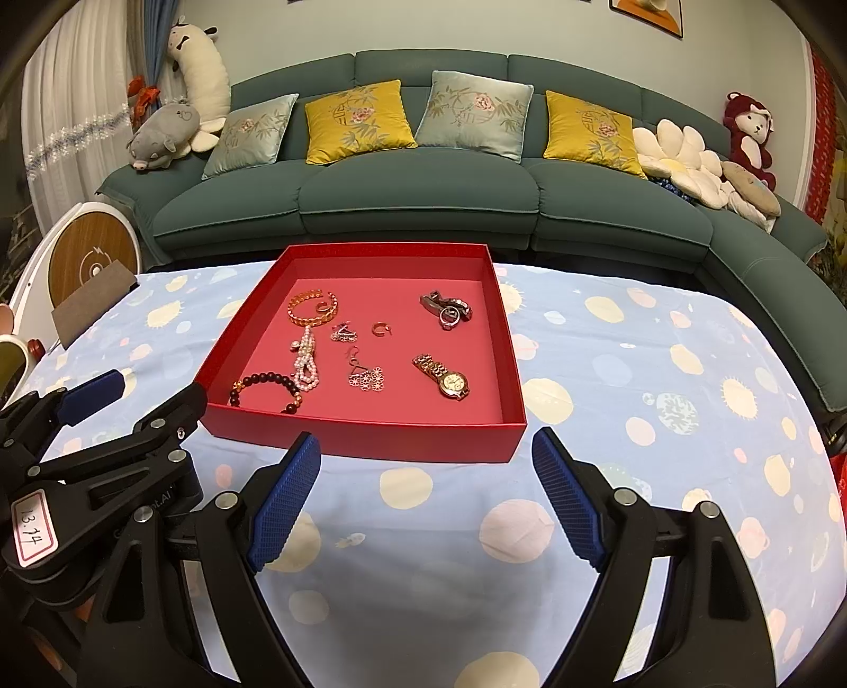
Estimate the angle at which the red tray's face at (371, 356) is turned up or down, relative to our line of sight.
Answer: Up by 45 degrees.
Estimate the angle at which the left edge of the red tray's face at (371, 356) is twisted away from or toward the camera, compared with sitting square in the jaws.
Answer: 0 degrees.
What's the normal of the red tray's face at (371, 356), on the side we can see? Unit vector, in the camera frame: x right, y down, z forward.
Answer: [0.00, -0.73, -0.69]
